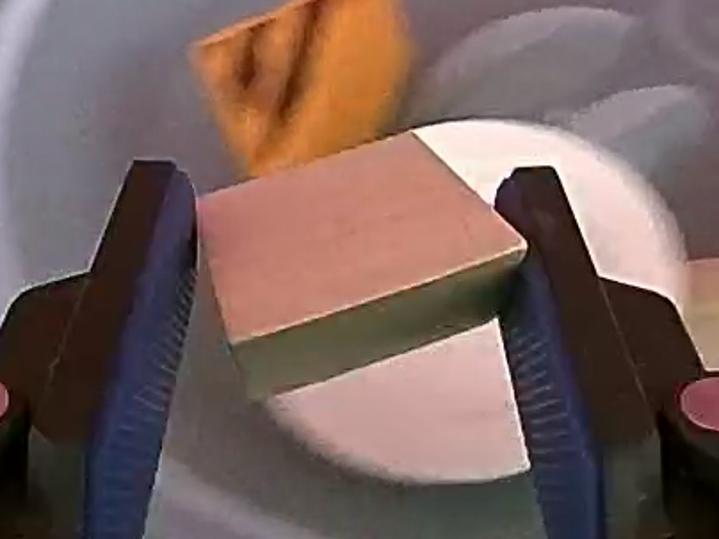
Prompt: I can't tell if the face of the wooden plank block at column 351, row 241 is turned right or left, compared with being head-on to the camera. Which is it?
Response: Left.

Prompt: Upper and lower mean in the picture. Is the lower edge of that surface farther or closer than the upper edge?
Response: Closer.

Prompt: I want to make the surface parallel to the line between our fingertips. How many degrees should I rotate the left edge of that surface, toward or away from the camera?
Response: Turn it 13 degrees toward the camera.

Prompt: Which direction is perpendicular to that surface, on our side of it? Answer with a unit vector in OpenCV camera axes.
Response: (-0.21, -0.78, -0.60)

